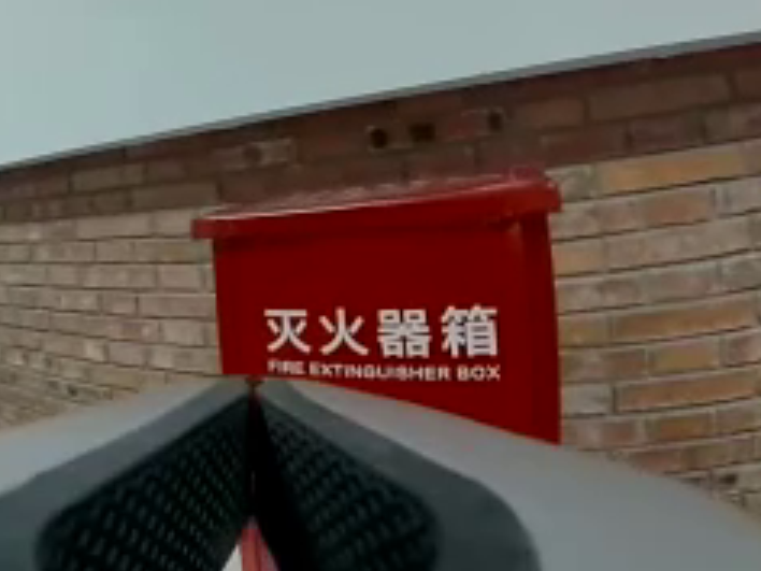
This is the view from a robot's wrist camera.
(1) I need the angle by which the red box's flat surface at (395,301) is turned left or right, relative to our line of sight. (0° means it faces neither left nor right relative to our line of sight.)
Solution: left by 11°
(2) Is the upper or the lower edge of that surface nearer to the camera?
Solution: upper
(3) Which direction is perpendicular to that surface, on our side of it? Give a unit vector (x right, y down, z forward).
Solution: [-0.22, 0.21, -0.95]
